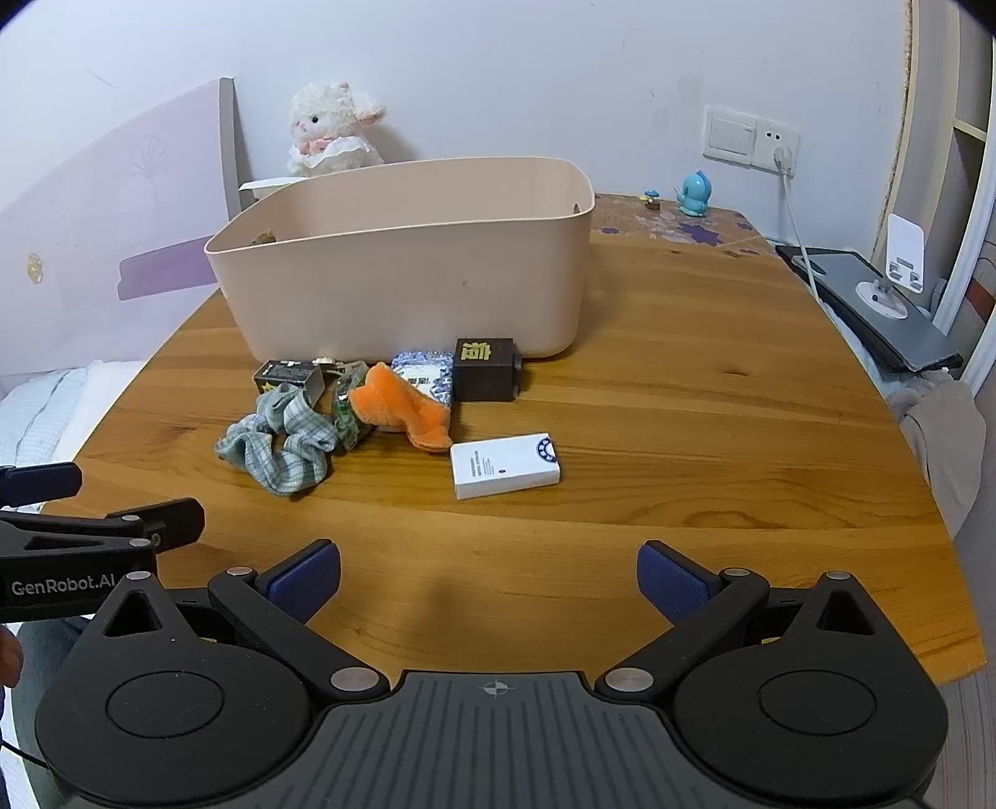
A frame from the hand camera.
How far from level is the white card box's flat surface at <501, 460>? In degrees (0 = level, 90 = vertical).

1 deg

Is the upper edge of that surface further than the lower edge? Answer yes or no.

yes

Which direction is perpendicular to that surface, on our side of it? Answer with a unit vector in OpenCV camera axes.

[-0.04, -0.73, -0.68]

